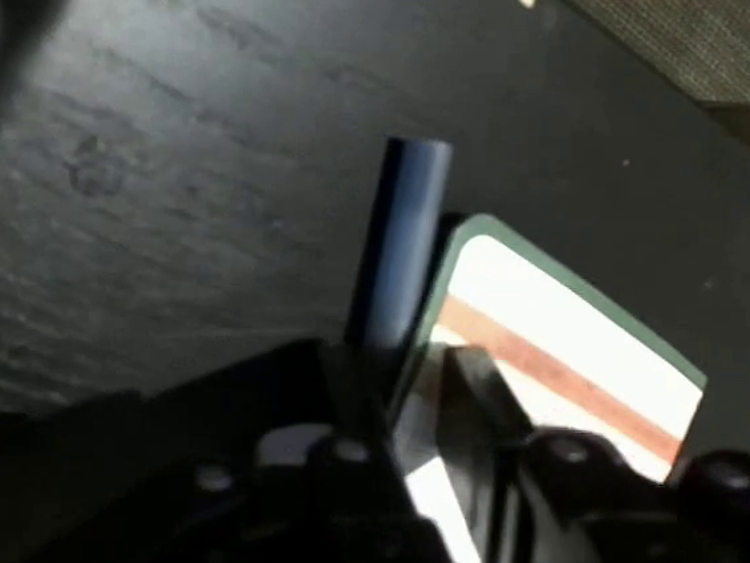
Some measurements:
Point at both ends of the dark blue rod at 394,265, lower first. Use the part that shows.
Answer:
366,391 and 423,137
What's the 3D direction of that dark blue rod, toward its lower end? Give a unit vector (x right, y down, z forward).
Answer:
x=-0.20, y=0.96, z=0.21
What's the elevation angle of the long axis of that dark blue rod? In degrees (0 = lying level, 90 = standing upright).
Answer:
2 degrees.
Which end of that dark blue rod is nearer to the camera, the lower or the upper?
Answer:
Upper.
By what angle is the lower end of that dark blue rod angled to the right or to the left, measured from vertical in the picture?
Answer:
Left by 13 degrees.
